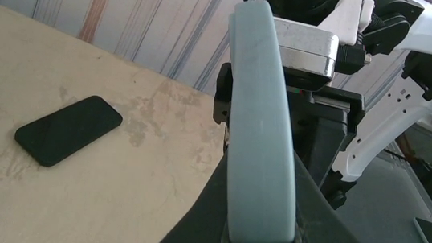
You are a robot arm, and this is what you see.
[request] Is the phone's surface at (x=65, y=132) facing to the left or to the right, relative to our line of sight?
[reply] To the right
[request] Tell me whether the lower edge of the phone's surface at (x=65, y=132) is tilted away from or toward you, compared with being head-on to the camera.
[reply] Toward me
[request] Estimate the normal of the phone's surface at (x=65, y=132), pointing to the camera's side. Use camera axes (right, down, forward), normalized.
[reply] x=0.49, y=-0.63, z=-0.60
